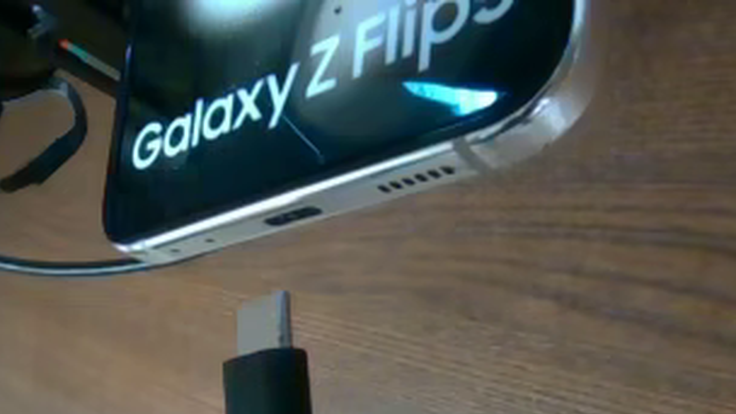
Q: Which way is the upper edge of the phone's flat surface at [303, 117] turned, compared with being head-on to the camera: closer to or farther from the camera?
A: Farther.
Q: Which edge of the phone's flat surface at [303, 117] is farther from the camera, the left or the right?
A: Left.
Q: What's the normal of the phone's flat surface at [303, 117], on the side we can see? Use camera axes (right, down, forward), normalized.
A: [-0.53, -0.34, -0.77]
